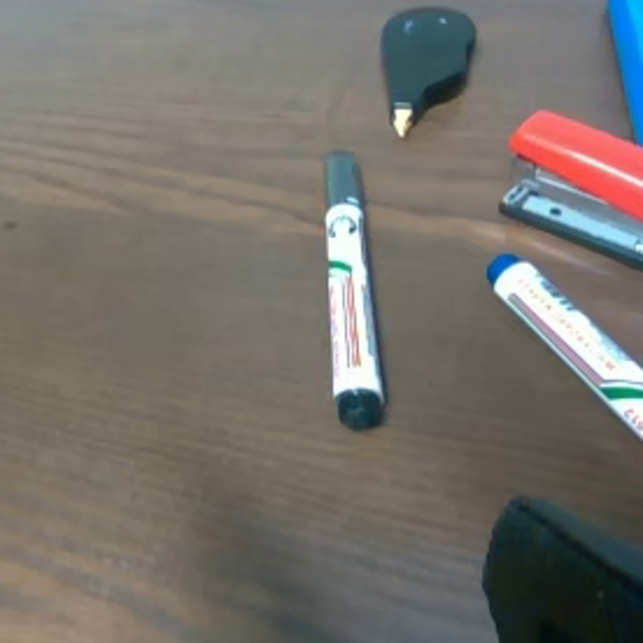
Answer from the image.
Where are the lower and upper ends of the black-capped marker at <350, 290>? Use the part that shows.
<362, 429> and <338, 152>
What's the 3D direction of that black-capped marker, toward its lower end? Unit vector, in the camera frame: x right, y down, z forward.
(0.03, 0.75, -0.66)
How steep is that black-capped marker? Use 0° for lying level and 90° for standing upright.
1 deg.
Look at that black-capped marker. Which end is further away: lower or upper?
Upper.
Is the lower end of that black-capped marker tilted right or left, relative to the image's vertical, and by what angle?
Right by 5 deg.
